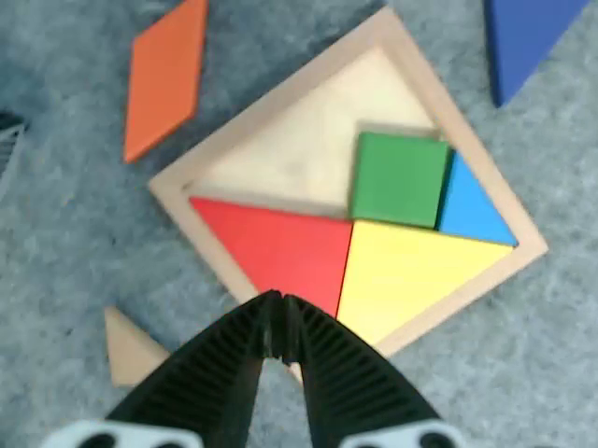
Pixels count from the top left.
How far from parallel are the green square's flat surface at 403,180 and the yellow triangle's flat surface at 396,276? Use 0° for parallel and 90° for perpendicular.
1°
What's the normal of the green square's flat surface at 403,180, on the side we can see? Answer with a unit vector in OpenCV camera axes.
[-0.02, 0.10, -1.00]
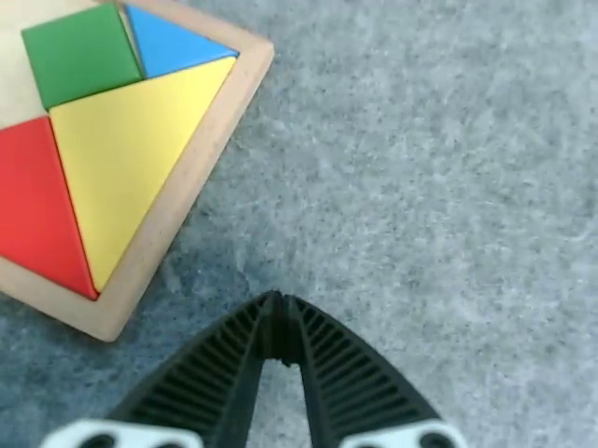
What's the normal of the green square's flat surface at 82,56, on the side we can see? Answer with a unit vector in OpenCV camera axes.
[0.01, -0.25, -0.97]
